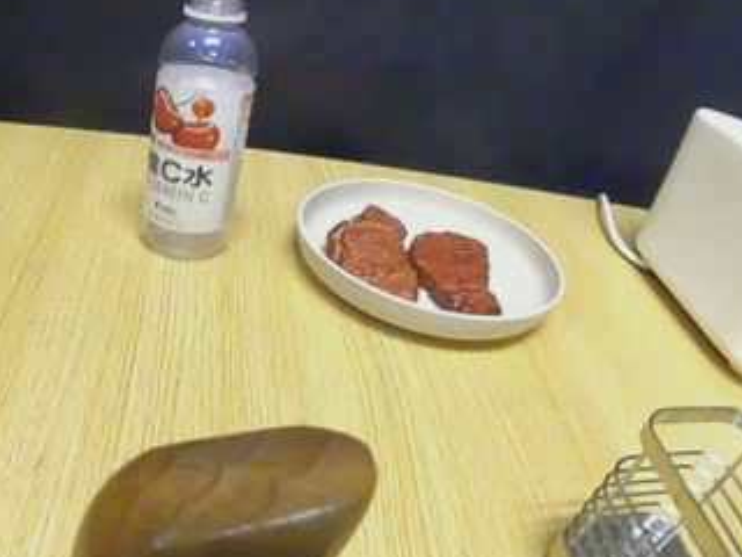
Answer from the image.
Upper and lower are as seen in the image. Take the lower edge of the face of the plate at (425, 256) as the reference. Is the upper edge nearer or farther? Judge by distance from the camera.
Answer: Farther.
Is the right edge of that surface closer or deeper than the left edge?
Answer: Deeper.
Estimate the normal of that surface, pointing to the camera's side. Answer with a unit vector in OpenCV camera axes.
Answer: x=0.24, y=-0.82, z=-0.52
